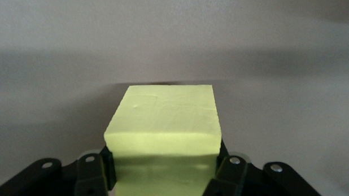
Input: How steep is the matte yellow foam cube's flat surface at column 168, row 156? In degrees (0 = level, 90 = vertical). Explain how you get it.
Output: Normal (right, down, forward): x=-0.09, y=0.45, z=-0.89
Up: x=0.20, y=0.29, z=-0.94
Result: 19 degrees
